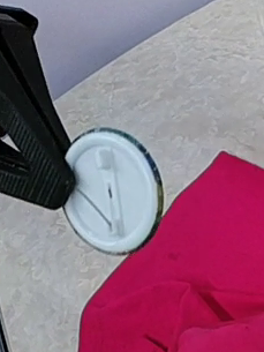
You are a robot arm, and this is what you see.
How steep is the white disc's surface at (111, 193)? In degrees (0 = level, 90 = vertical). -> 50 deg.
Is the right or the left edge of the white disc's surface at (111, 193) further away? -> The left edge.
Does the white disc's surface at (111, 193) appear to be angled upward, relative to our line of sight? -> Nope.
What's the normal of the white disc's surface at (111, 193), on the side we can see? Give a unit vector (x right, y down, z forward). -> [-0.55, 0.18, -0.82]
